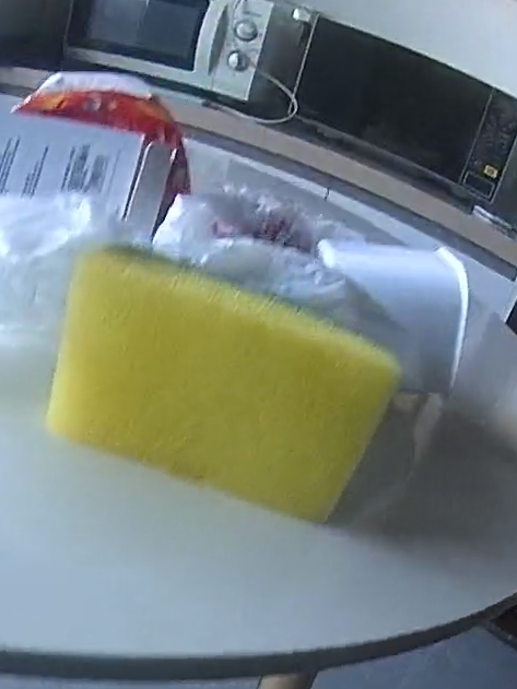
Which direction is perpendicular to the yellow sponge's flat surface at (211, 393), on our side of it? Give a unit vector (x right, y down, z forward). [-0.04, 0.36, -0.93]
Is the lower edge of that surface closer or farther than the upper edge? farther
